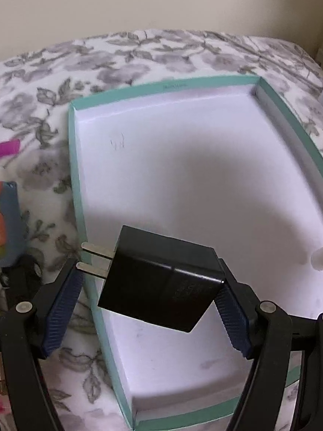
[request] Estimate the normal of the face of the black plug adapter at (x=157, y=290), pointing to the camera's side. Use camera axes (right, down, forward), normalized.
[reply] [-0.02, 0.27, -0.96]
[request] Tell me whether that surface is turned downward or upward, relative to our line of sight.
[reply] downward
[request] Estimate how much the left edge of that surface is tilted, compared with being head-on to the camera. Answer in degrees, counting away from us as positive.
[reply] 3
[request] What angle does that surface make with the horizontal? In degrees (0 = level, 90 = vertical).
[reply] 37 degrees
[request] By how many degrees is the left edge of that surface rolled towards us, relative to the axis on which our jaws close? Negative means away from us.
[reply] -6
